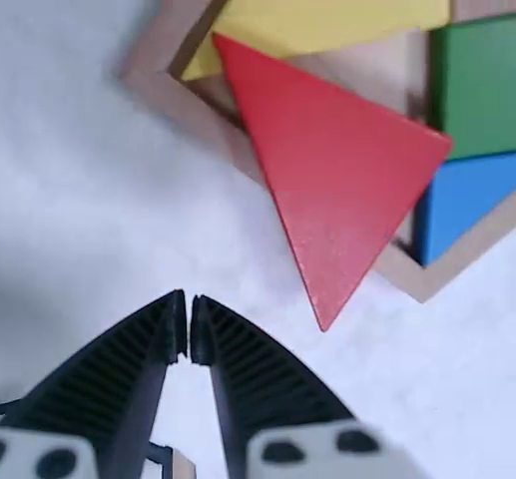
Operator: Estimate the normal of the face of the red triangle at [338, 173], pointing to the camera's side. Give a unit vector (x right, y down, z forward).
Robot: x=0.00, y=0.36, z=-0.93
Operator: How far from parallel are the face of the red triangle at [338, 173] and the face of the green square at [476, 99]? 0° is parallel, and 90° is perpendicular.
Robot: 6°
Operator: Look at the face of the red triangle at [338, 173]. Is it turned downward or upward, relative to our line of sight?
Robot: down
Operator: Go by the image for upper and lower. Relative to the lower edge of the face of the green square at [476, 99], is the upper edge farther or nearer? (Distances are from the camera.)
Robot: nearer
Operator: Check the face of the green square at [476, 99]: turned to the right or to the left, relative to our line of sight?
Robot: right
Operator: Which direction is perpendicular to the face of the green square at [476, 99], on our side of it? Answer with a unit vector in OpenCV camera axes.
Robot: x=0.10, y=0.39, z=-0.92
